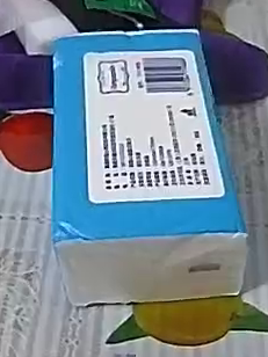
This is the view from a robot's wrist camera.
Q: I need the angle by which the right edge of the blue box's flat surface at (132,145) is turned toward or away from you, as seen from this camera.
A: 0°
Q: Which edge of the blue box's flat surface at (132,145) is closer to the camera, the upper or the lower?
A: the lower edge
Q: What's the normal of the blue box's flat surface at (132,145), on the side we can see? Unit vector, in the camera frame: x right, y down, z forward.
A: x=0.01, y=-0.67, z=-0.74
